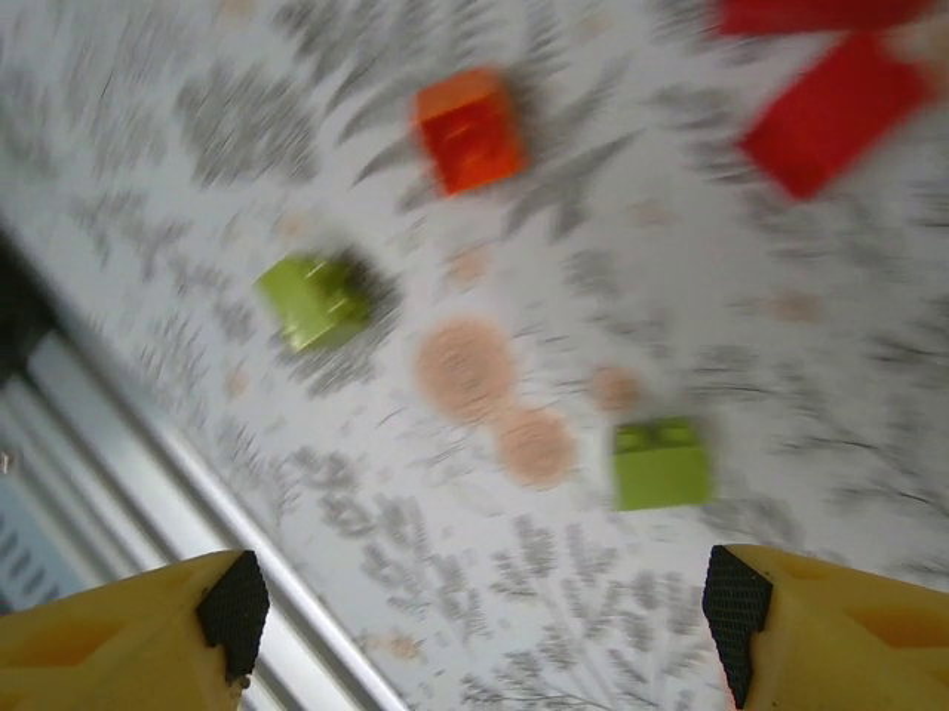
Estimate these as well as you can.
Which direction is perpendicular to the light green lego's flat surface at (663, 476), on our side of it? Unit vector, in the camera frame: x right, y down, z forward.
(-0.23, 0.04, -0.97)
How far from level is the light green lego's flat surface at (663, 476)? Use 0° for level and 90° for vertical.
1°
